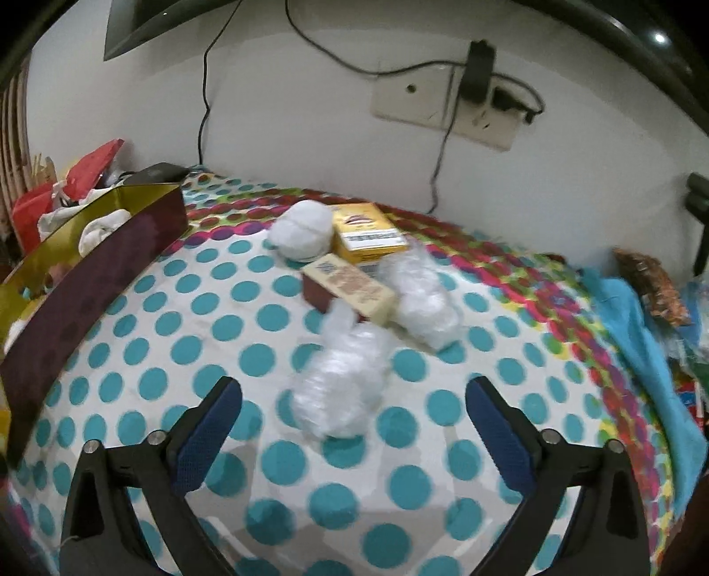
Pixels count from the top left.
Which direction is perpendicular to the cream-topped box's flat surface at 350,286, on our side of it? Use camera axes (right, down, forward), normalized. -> (0.07, -0.73, -0.68)
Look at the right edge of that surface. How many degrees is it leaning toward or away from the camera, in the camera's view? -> 5° away
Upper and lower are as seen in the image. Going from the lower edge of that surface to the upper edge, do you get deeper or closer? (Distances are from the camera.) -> deeper
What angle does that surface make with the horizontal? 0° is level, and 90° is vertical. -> 2°
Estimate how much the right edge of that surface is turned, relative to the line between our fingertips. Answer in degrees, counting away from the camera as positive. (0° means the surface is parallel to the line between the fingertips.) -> 4
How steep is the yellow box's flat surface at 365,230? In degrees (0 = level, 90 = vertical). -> 1°
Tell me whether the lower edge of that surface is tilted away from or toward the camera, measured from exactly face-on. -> toward
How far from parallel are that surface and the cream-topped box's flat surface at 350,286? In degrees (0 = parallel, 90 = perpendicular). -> 2°
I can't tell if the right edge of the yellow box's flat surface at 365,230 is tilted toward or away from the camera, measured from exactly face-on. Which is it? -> away
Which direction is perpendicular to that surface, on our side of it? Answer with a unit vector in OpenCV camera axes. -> (0.09, -0.75, -0.66)
